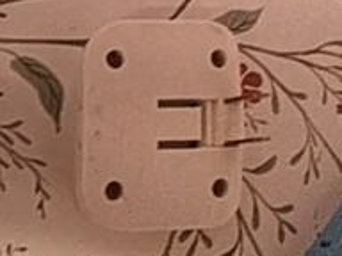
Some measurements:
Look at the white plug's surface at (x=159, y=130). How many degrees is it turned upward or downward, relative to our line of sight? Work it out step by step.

Normal (right, down, forward): x=0.33, y=-0.06, z=-0.94
Result: up by 4°

